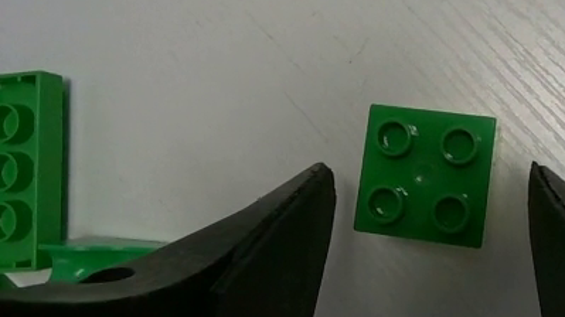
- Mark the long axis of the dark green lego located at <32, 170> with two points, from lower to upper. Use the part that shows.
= <32, 269> and <32, 72>
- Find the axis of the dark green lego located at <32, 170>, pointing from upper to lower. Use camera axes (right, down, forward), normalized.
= (0.07, 0.99, -0.08)
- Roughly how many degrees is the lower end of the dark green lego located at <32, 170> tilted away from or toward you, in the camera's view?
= 5 degrees toward
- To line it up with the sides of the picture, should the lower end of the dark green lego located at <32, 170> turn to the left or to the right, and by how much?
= 0 degrees
